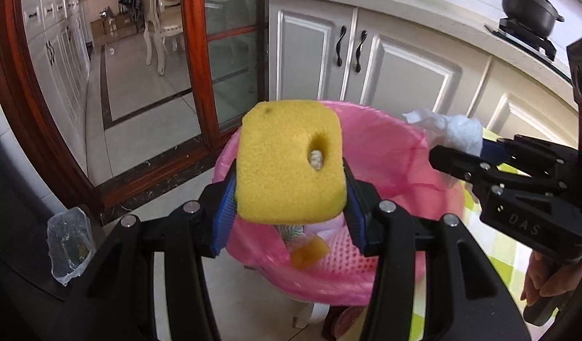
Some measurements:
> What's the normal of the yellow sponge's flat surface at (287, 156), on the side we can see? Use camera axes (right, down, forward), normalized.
(-0.02, -0.37, -0.93)
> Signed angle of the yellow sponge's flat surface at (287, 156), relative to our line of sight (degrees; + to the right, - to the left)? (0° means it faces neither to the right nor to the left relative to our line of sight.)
-2
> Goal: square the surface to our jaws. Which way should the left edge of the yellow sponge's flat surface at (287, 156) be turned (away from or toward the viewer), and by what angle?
Turn it toward the viewer by 2°.
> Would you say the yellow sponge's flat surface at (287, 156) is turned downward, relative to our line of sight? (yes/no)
No.
